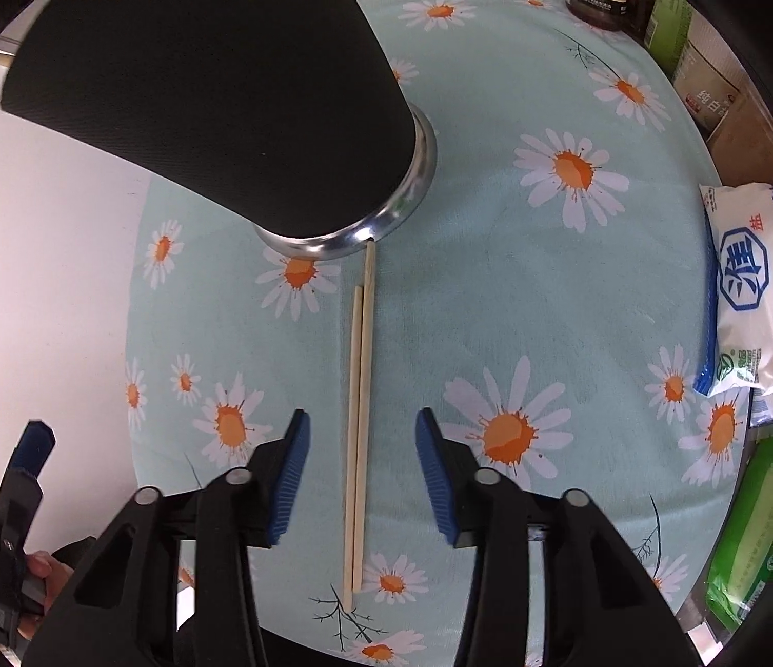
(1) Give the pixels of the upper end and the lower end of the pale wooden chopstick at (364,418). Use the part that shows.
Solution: (370,241) and (355,592)
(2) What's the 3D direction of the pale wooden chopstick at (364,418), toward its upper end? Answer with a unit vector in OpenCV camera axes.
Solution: [0.04, -1.00, 0.08]
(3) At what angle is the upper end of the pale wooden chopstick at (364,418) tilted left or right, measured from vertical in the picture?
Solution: 2° right
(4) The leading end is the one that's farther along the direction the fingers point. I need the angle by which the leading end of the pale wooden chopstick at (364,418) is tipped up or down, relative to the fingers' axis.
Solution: 72° up
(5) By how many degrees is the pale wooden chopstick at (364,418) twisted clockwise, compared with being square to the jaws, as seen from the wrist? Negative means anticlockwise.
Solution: 2
